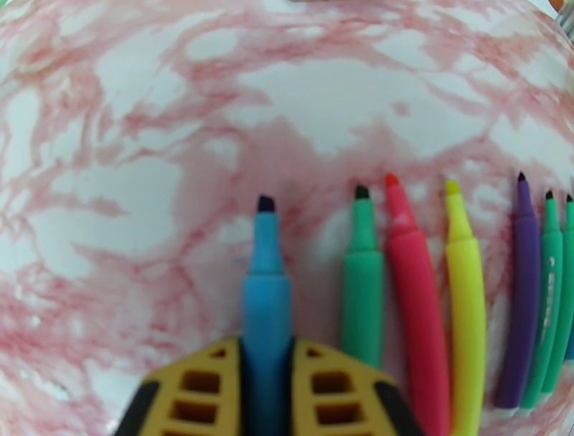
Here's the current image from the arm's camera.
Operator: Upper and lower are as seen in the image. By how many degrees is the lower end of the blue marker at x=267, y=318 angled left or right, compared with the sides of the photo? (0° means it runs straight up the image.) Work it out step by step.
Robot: Ends: lower x=267, y=435; upper x=267, y=195
Result: 0°.
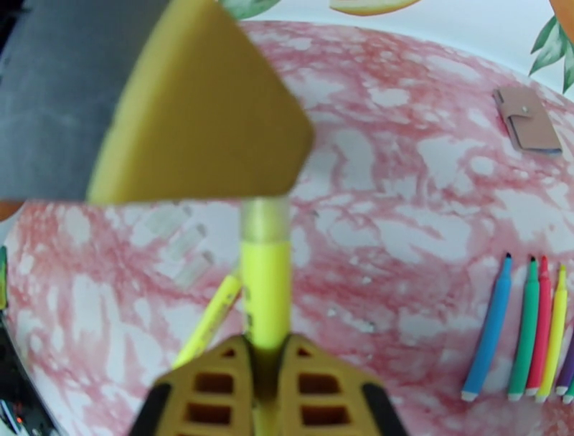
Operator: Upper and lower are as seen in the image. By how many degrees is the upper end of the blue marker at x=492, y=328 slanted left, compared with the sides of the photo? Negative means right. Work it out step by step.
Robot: Ends: upper x=508, y=253; lower x=466, y=400
Result: -16
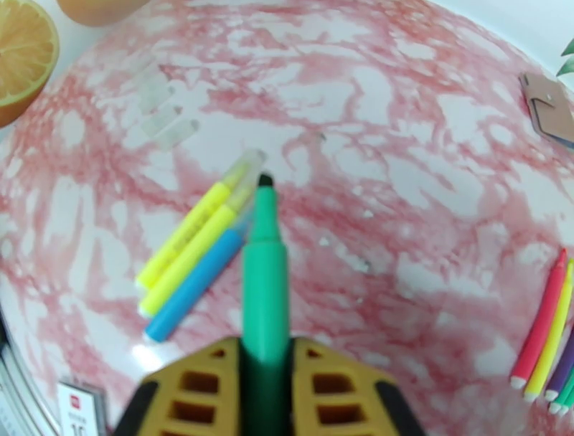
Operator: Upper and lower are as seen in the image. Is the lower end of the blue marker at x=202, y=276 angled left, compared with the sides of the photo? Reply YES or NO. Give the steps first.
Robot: Ends: lower x=151, y=339; upper x=256, y=210
Result: YES
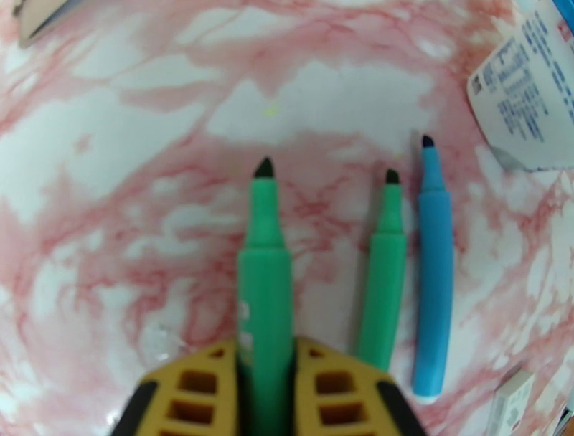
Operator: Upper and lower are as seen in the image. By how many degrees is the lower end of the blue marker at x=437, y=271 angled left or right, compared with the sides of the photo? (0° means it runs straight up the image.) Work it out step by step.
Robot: Ends: lower x=422, y=403; upper x=427, y=135
Result: Left by 1°.
